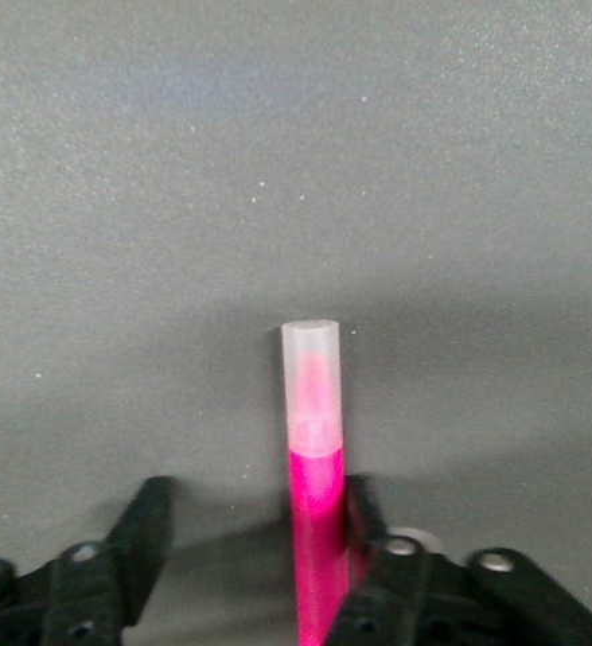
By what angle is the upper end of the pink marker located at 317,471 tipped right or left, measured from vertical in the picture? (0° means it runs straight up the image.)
3° left
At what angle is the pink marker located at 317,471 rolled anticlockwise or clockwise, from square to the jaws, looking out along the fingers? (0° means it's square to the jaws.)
2° anticlockwise
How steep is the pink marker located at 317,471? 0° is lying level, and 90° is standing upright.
2°
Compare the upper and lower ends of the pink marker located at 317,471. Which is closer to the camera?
Upper
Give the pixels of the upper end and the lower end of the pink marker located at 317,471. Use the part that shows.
309,320 and 325,645
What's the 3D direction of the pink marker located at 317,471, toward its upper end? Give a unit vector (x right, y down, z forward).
[-0.05, -0.99, -0.13]
